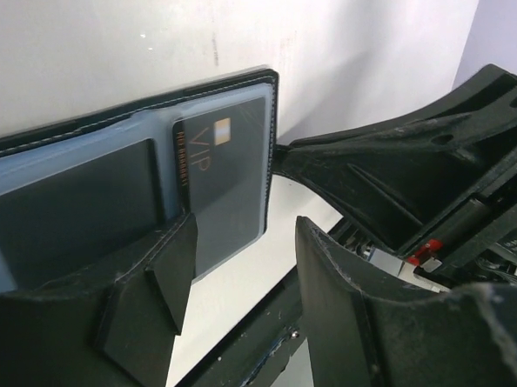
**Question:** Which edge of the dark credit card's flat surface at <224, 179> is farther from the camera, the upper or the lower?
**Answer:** Lower.

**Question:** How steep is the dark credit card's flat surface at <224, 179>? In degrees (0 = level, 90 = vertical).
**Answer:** 1 degree.

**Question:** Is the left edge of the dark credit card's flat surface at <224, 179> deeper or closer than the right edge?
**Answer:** Closer.

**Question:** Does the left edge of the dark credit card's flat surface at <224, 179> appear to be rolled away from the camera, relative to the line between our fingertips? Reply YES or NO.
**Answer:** NO

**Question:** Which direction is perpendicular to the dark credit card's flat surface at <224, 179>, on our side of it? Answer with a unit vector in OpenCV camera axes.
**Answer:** x=0.76, y=0.39, z=-0.53

